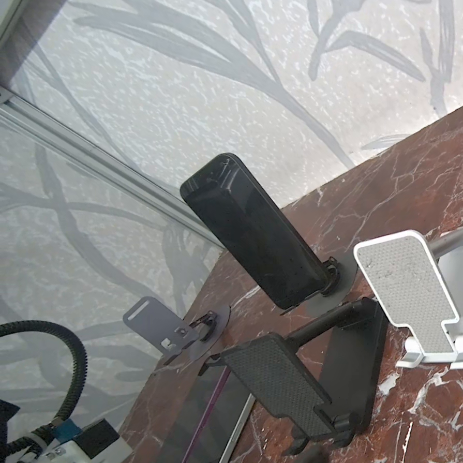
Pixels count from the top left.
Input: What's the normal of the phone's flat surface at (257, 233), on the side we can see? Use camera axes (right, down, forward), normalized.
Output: x=-0.55, y=0.34, z=-0.77
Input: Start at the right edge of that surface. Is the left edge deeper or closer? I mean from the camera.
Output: Deeper.
